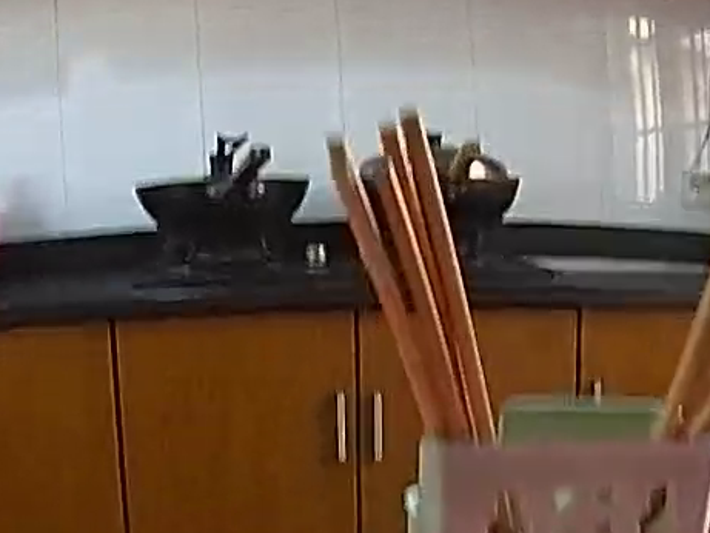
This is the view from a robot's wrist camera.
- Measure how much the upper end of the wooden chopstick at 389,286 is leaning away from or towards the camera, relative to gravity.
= Towards the camera by 24 degrees
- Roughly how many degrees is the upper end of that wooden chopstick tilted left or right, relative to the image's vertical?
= Left by 22 degrees
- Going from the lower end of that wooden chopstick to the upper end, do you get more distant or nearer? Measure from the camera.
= Nearer
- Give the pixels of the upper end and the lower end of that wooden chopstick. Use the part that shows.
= 327,139 and 446,437
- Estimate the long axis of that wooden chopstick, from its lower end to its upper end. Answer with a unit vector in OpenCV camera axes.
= [-0.35, -0.85, -0.41]
